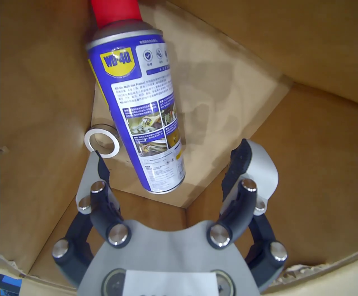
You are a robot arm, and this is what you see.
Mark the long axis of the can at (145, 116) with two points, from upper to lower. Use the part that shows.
(118, 20) and (166, 193)
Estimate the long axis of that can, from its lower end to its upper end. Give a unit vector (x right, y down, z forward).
(-0.13, -0.82, -0.56)
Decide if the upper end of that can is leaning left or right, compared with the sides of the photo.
left
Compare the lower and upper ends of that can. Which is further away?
the lower end
